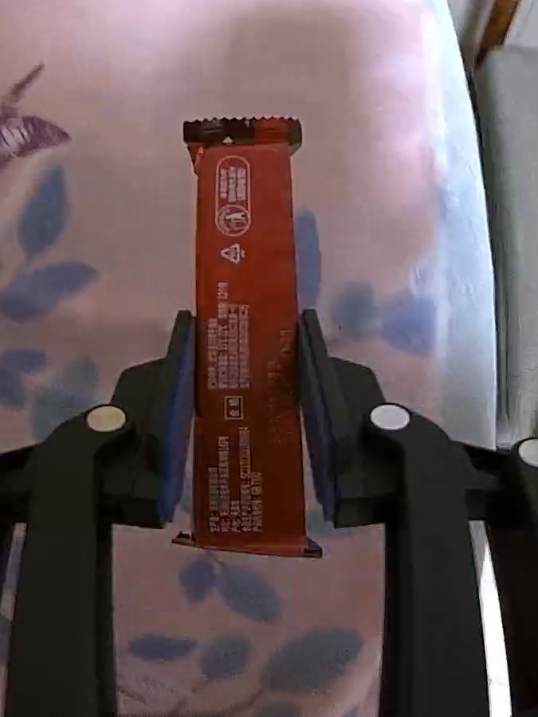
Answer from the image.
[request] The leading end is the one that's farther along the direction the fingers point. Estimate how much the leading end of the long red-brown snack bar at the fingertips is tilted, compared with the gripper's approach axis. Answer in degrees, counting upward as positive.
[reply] 48
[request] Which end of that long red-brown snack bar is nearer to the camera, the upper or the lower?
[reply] The lower end
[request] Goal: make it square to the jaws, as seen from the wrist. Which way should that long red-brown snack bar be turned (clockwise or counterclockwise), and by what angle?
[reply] Turn it clockwise by 2 degrees
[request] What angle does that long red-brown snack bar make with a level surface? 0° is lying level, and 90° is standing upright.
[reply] 2 degrees
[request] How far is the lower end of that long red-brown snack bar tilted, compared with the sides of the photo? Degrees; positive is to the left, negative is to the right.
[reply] -1
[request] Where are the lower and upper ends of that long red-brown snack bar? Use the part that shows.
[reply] x=254, y=560 and x=244, y=116
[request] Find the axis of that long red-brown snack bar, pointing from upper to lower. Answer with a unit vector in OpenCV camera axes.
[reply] x=0.03, y=0.99, z=-0.15
